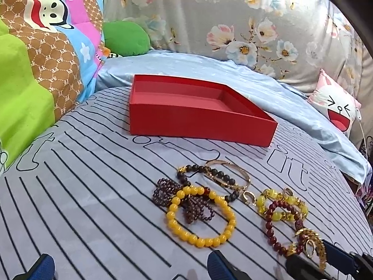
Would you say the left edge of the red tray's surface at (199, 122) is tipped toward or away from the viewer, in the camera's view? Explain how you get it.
Normal (right, down, forward): (0.18, 0.53, -0.83)
Result: Toward
